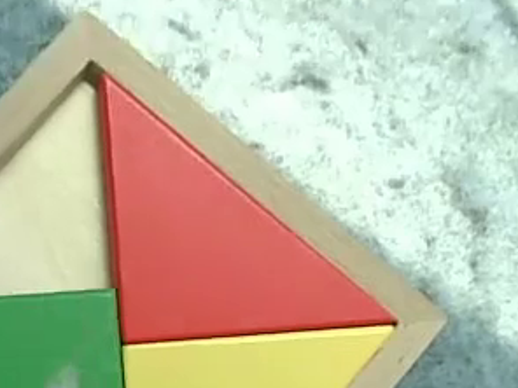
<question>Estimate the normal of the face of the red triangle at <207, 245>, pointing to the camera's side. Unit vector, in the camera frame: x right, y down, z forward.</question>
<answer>x=0.25, y=-0.24, z=-0.94</answer>
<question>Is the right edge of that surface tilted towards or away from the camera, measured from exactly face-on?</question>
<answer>away</answer>
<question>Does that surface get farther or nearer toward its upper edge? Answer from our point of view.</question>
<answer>farther</answer>
